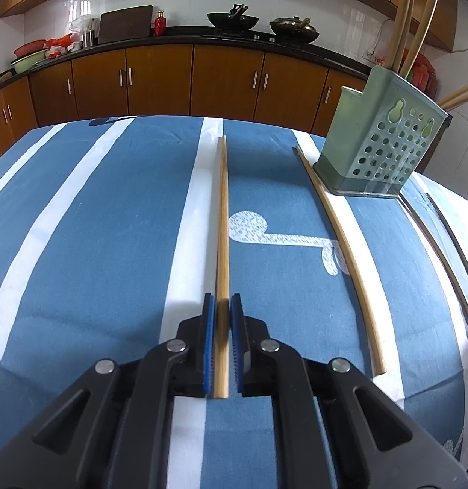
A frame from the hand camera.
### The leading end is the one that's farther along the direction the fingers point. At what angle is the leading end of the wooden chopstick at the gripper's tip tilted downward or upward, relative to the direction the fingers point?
Up by 35 degrees

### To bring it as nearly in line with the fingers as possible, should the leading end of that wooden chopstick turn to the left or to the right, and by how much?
Turn it left by 1 degree

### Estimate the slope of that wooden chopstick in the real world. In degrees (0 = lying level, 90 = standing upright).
1 degree

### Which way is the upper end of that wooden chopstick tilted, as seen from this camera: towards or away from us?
Away

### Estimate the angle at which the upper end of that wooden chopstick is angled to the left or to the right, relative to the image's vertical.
Right by 1 degree

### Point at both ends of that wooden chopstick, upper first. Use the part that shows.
224,135 and 221,398

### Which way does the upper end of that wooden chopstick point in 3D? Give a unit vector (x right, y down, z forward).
(-0.02, -0.77, 0.64)

